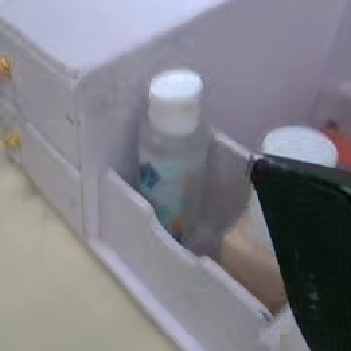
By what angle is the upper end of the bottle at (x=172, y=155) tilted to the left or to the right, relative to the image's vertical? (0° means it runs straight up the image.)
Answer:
1° left
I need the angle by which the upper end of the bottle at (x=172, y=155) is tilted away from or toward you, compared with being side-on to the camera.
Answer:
38° toward
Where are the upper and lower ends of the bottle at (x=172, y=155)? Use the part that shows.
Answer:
(x=171, y=70) and (x=173, y=240)
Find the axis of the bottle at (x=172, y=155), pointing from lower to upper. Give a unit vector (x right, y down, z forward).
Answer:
x=0.00, y=-0.77, z=-0.63
